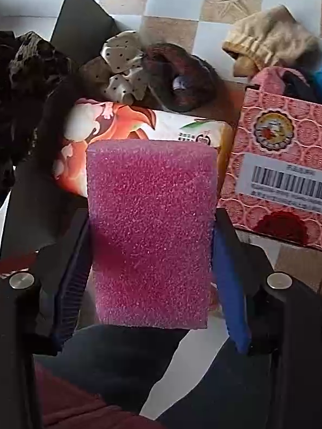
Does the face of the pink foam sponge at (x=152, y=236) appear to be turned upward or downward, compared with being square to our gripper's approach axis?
Up.
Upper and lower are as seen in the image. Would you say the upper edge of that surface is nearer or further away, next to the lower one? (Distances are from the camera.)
Nearer.
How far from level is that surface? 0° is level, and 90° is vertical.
18 degrees.
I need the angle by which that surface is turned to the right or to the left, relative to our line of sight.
Left by 4 degrees.
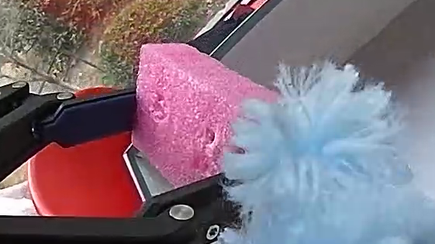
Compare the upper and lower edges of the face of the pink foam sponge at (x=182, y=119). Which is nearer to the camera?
Upper.
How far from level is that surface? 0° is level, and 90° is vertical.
25 degrees.
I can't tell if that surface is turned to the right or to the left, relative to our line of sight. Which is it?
Left.
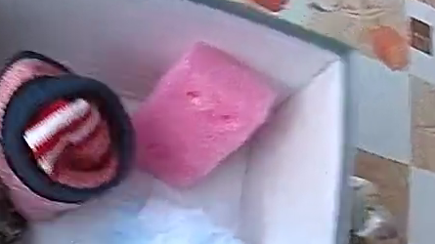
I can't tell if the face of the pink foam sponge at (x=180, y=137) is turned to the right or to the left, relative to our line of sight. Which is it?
Left.
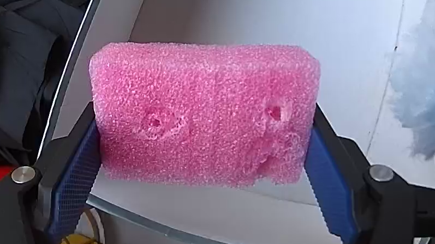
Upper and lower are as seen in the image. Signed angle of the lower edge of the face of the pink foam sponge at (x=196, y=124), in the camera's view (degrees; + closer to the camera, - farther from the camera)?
-28
